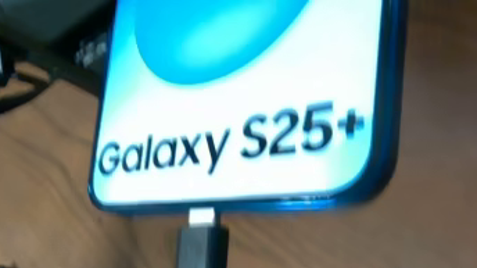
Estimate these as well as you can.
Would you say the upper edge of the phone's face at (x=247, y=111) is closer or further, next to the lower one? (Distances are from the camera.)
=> Further.
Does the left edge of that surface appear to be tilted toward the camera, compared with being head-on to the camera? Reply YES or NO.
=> NO
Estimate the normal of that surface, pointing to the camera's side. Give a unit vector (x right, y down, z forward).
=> [-0.53, -0.30, -0.80]
